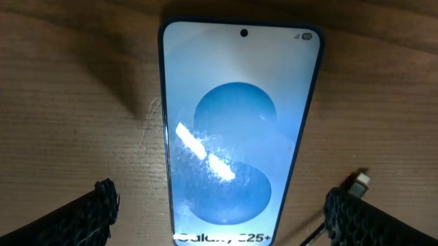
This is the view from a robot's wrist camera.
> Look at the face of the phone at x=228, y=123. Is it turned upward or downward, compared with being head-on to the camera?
downward
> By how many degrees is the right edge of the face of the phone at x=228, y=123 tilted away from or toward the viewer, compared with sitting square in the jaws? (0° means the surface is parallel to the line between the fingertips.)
3° away from the viewer
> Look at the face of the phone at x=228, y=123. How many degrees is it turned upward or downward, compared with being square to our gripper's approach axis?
1° downward
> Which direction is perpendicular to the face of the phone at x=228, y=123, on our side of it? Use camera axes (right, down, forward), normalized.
x=0.05, y=0.46, z=-0.89
